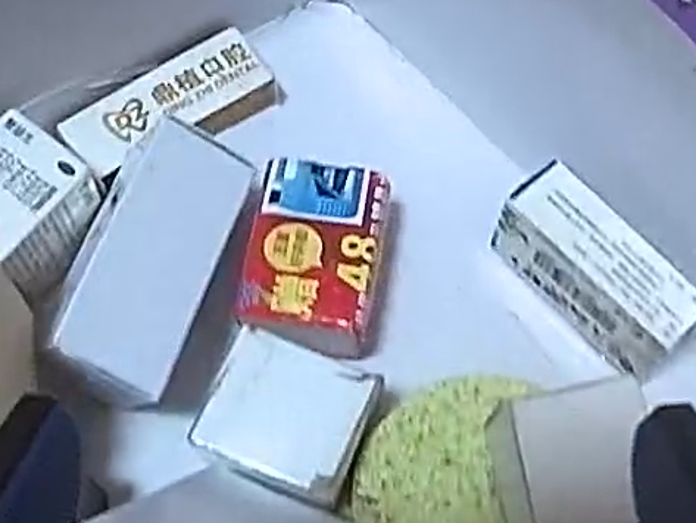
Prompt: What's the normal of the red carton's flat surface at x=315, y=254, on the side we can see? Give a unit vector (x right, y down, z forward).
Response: x=0.02, y=-0.43, z=-0.90

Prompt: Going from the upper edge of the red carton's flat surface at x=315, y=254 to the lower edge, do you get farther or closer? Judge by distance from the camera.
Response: closer

